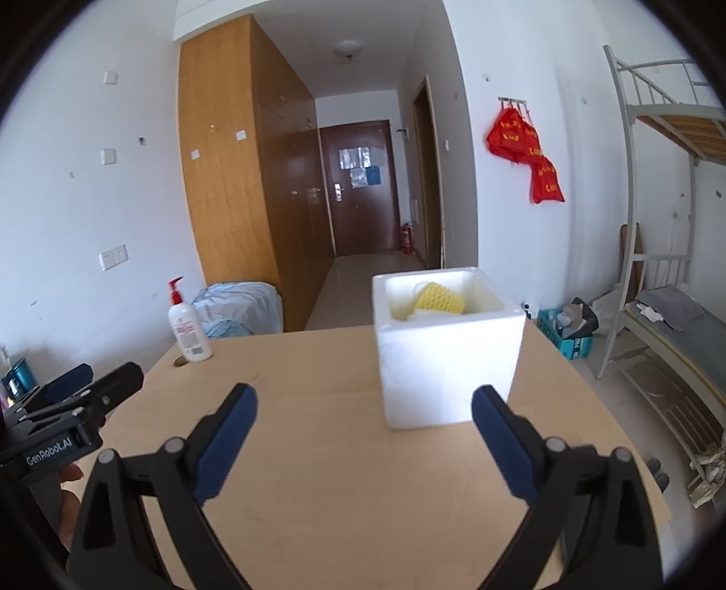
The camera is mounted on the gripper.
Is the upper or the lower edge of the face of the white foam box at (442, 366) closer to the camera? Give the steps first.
Normal (right, down, forward): x=-0.02, y=0.39, z=-0.92
Result: The upper edge

